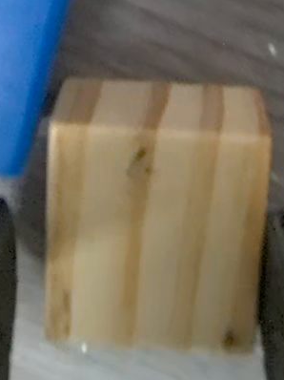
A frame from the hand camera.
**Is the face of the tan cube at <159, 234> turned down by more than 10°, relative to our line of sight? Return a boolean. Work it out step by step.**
Normal (right, down, forward): [-0.07, 0.52, -0.85]
Result: True

